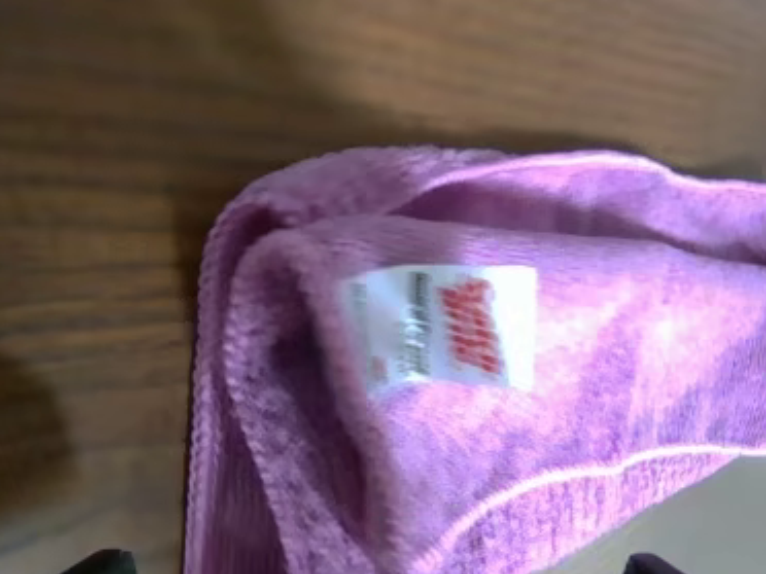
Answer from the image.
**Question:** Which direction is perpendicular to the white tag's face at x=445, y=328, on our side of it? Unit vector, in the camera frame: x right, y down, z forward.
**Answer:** x=0.04, y=0.15, z=-0.99

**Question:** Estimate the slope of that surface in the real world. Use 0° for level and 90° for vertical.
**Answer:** 42 deg

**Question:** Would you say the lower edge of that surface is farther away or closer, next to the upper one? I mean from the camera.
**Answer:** farther away

